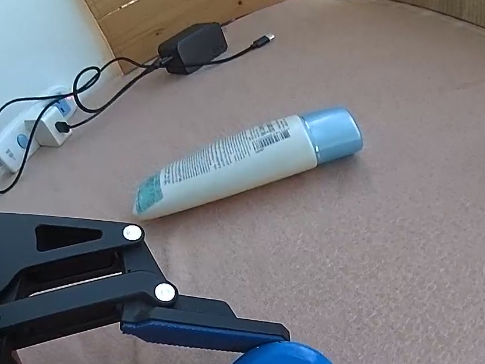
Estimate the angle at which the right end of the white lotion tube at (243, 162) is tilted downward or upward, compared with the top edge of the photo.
Up by 21°

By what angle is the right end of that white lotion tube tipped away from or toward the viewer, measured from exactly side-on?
Toward by 4°

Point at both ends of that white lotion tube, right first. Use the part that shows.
(358, 125) and (132, 210)

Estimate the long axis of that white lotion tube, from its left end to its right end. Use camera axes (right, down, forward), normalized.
[0.93, -0.36, -0.09]

